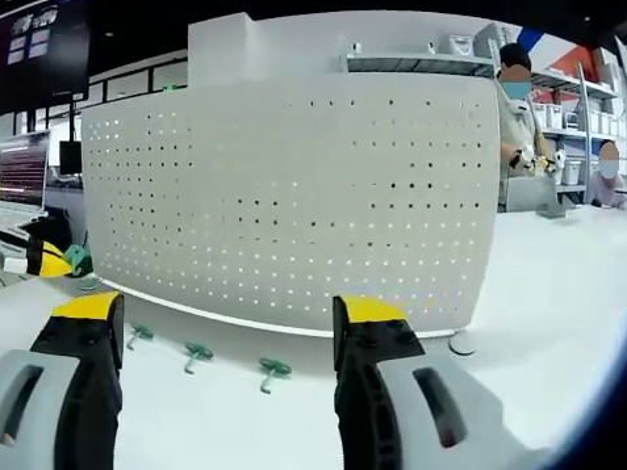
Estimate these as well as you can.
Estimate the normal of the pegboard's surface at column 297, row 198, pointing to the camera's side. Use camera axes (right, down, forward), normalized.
(-0.10, 0.30, -0.95)
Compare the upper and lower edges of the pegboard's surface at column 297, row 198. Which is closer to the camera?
Upper.
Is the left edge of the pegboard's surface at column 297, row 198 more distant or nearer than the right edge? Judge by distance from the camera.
More distant.
